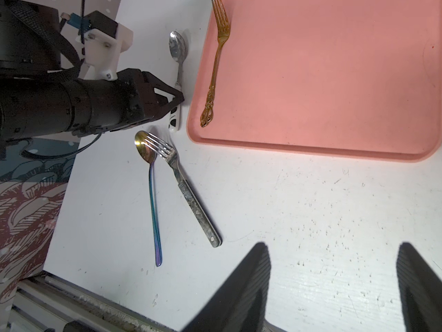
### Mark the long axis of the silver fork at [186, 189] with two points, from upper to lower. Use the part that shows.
[155, 129] and [216, 247]

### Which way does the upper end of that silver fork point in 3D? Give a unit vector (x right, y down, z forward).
[-0.45, -0.69, 0.57]

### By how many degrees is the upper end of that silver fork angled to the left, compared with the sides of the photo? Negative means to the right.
27

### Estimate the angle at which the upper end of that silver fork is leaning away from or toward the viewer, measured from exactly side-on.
37 degrees away from the viewer

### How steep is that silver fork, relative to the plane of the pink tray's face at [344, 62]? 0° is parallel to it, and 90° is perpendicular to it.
2 degrees

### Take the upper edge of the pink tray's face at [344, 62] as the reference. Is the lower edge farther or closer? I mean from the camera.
closer

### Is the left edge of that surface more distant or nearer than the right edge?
more distant

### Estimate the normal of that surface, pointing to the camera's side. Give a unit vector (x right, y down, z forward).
[-0.71, -0.09, -0.70]

